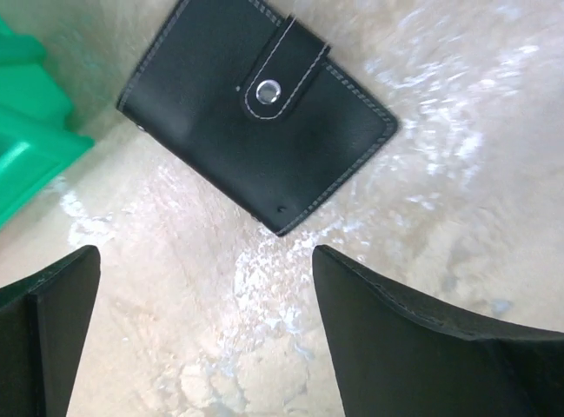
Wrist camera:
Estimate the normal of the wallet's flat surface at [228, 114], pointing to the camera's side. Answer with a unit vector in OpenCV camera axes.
[-0.03, 0.44, -0.90]
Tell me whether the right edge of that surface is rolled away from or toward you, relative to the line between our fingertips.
toward me
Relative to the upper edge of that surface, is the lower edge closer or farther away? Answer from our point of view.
farther away
